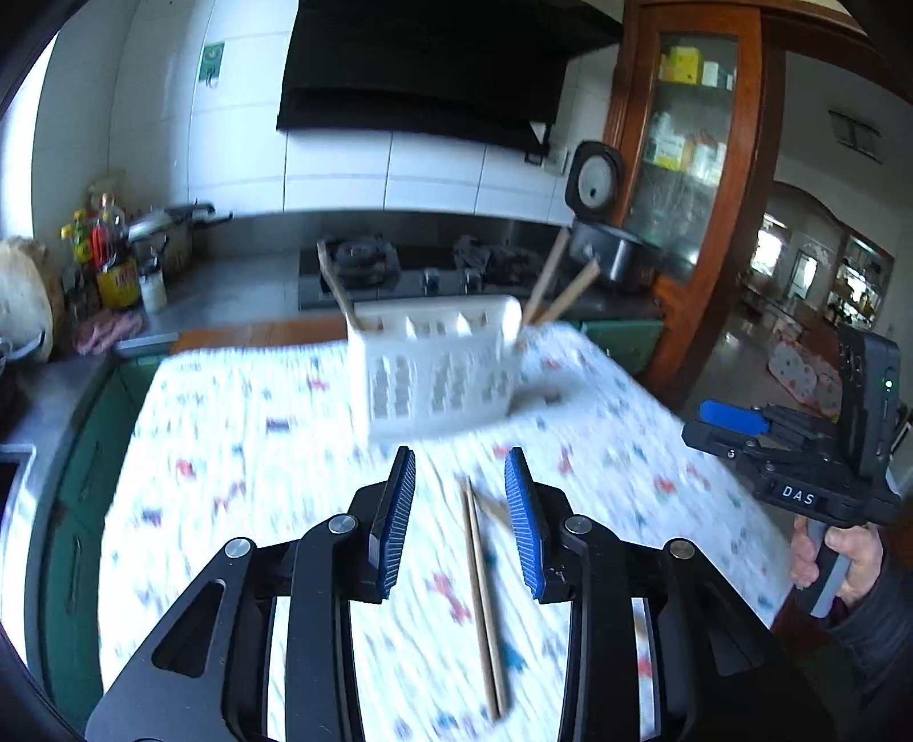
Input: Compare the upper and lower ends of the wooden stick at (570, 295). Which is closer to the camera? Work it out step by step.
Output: Ends: lower (538, 327); upper (601, 262)
Axis, upper to lower (right, down, forward): (-0.44, 0.52, 0.74)
Result: The upper end.
